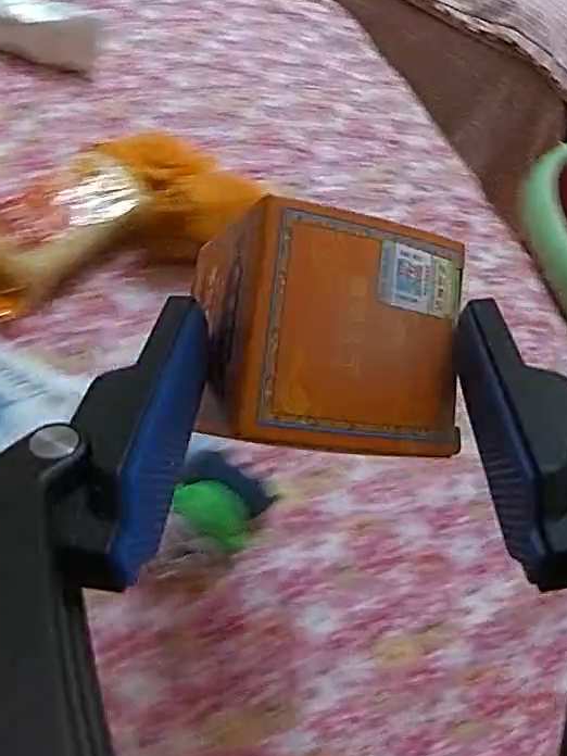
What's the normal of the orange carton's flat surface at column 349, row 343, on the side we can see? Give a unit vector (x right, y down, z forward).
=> x=0.31, y=0.04, z=-0.95
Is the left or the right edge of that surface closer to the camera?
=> the left edge
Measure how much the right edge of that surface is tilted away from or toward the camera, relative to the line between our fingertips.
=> away from the camera by 22 degrees
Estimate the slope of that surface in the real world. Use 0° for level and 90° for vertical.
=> 32 degrees
